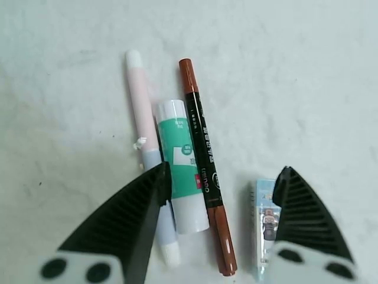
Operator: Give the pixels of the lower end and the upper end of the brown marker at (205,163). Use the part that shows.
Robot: (229,276) and (183,58)
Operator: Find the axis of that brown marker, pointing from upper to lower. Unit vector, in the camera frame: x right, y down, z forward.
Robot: x=0.20, y=0.97, z=-0.17
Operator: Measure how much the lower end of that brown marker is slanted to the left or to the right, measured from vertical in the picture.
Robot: To the right by 12 degrees.
